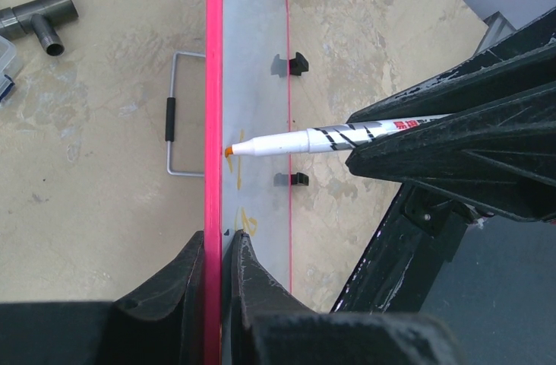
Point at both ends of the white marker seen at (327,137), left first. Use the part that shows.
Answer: (225,153) and (448,119)
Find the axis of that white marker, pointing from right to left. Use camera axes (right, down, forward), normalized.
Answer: (-0.99, 0.14, 0.03)
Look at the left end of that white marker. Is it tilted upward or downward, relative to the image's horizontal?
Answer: Downward
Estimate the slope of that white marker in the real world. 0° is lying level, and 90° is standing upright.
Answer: 24 deg
